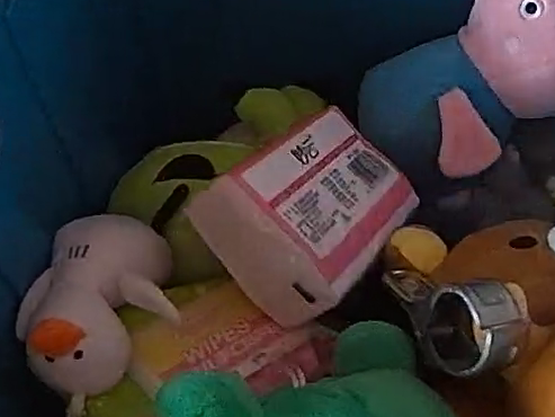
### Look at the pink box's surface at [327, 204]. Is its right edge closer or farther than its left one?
farther

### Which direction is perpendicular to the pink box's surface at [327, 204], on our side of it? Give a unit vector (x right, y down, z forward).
[0.53, -0.47, -0.70]

